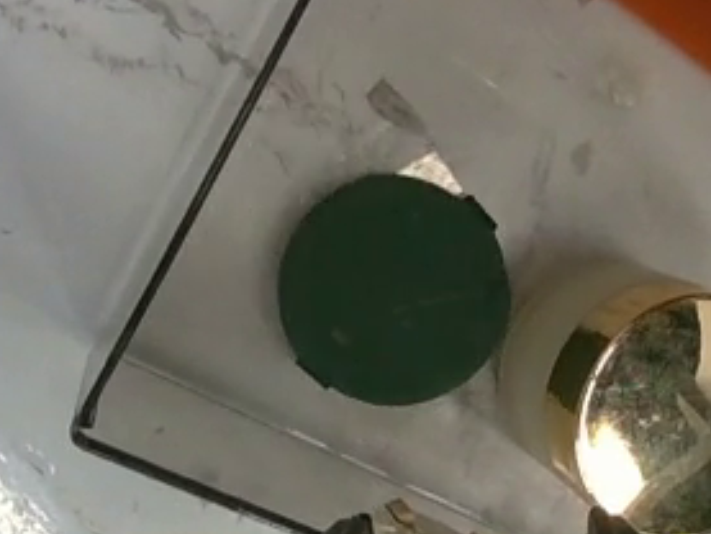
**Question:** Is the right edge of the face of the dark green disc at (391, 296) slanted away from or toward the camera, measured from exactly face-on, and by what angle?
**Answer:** 11° away.

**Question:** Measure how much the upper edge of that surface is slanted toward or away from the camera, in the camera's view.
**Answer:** 7° toward.

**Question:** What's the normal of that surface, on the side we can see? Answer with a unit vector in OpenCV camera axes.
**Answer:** [0.15, 0.09, -0.98]

